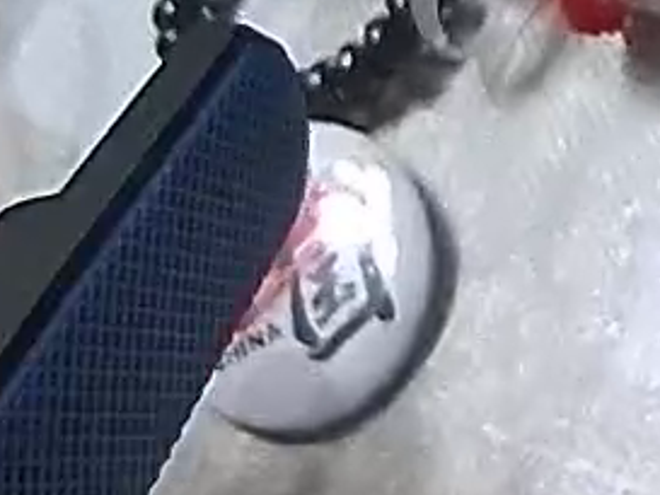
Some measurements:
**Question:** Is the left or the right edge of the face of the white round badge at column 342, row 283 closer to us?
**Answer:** The right edge

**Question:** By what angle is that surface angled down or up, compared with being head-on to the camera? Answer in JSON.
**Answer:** {"direction": "up", "degrees": 22}

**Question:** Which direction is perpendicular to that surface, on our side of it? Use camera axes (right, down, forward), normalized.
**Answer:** (-0.47, -0.36, -0.80)

